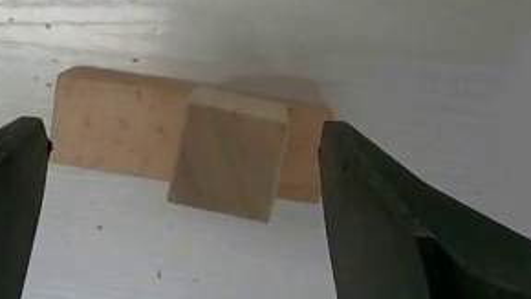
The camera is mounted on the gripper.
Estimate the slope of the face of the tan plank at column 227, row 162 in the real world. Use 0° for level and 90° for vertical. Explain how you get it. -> Normal (right, down, forward): x=0.03, y=0.23, z=-0.97
Up: x=0.01, y=0.24, z=-0.97
Result: 2°.
